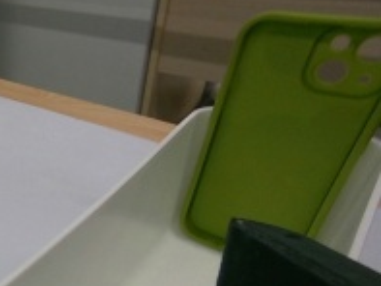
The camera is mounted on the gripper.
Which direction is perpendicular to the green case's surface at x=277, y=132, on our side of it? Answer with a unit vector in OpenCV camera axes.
[-0.25, 0.27, -0.93]
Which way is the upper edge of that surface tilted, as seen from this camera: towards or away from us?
towards us
